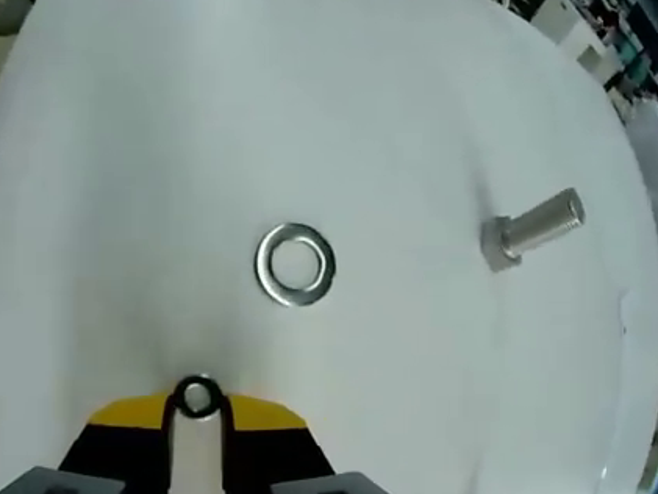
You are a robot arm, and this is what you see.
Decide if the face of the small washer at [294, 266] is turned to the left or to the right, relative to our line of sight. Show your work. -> Normal (right, down, forward): (0.34, -0.28, -0.90)
Result: Right.
